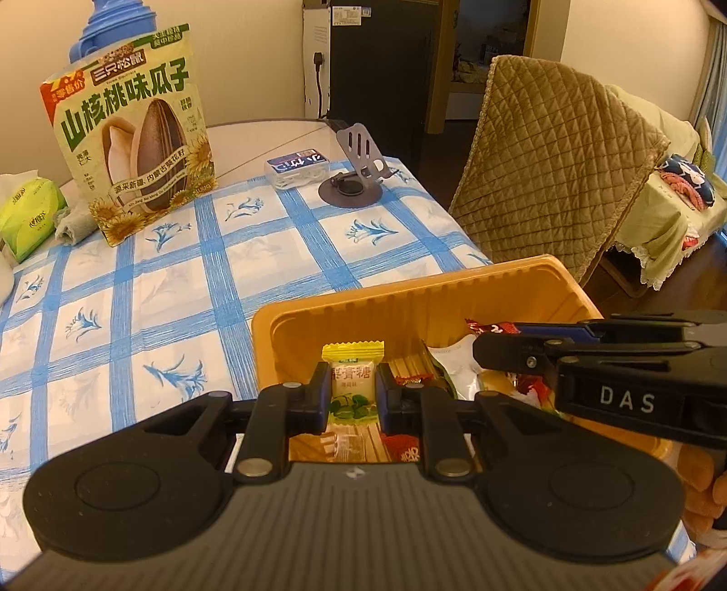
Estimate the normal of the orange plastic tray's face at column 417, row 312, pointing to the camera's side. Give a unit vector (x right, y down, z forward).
[0.29, 0.52, -0.81]
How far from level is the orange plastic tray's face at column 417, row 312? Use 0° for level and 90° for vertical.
73°
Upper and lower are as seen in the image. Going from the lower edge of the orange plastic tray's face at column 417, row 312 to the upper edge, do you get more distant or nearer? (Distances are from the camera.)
nearer
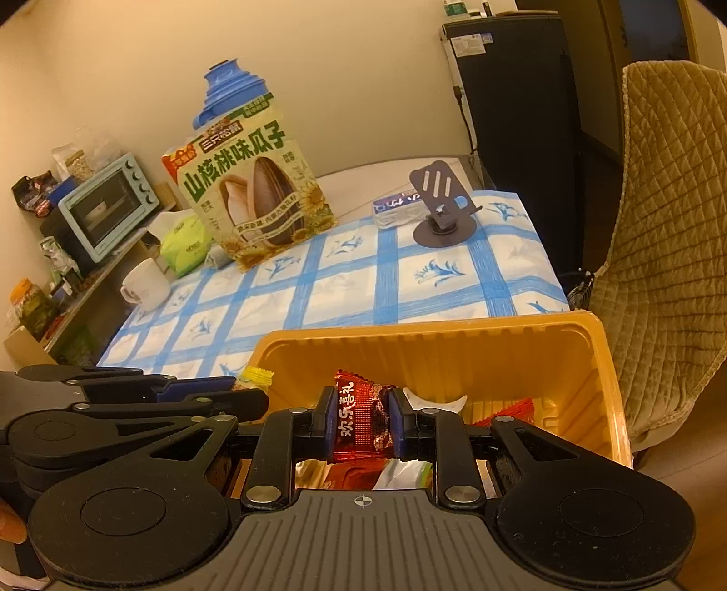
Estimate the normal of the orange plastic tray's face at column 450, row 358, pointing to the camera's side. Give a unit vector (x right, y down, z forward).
[-0.31, 0.45, -0.84]
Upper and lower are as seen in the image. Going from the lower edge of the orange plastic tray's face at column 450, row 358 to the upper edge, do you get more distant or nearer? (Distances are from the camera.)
nearer
